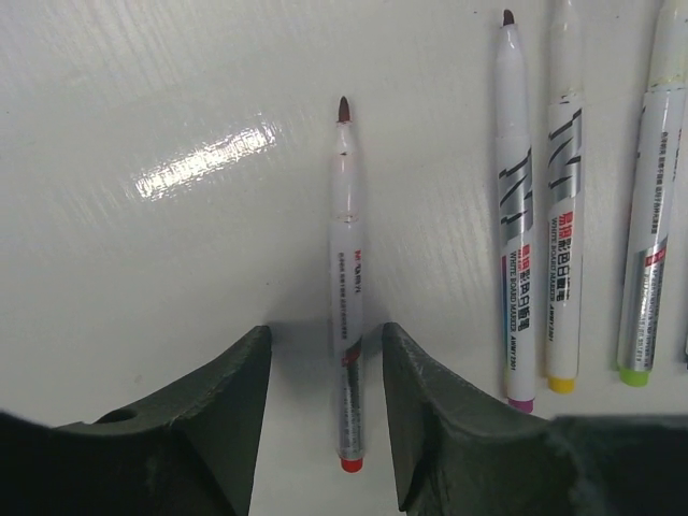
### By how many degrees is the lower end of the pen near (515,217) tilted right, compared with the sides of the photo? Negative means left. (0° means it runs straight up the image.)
2

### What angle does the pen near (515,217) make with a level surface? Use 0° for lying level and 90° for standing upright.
2°

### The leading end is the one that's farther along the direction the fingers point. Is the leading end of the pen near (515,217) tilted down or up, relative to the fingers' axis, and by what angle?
60° up

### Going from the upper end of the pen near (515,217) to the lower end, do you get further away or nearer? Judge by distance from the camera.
further away

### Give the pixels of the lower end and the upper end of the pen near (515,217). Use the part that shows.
(520,411) and (507,10)

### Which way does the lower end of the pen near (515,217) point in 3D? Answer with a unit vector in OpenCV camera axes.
[0.15, 0.95, 0.29]

